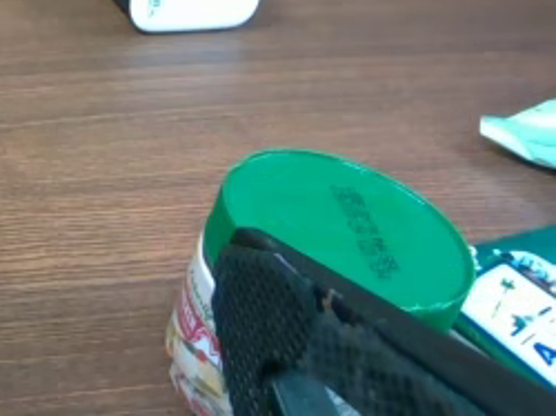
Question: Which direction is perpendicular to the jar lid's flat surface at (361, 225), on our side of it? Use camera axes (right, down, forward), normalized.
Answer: x=0.29, y=-0.70, z=-0.65

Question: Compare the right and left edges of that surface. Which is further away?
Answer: The right edge

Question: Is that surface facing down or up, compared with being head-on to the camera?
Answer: Up

